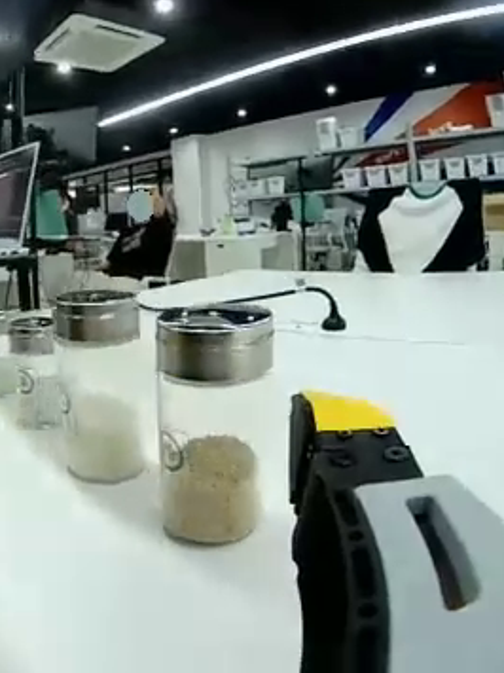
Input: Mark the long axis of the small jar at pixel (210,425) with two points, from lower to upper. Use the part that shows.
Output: (206,543) and (209,306)
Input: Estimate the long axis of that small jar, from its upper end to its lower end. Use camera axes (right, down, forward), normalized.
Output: x=0.02, y=0.96, z=0.29
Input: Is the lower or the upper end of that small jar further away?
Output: the lower end
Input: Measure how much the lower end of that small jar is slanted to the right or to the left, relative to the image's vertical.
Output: to the left by 1 degree
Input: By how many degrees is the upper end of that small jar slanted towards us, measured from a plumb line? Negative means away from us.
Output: 0
